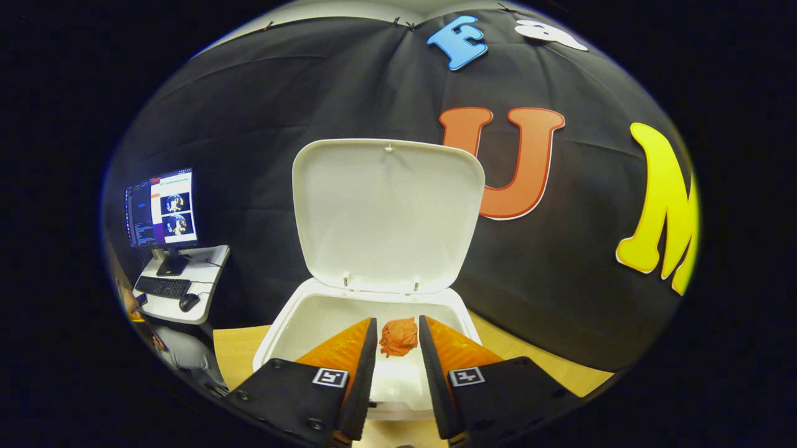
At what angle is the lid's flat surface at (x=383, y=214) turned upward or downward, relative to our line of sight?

20° down

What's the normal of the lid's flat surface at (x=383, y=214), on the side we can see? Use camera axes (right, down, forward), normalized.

[-0.02, 0.39, -0.92]

